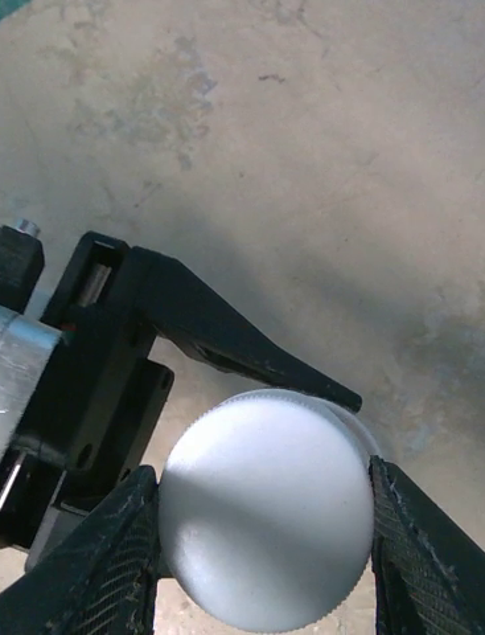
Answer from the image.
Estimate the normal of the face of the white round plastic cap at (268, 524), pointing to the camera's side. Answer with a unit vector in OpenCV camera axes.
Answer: (-0.16, -0.17, -0.97)
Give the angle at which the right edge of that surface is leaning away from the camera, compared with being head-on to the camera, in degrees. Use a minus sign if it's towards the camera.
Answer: -7
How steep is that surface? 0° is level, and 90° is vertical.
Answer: 12 deg
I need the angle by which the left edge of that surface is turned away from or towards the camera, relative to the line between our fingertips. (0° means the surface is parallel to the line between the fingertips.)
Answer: 6 deg away
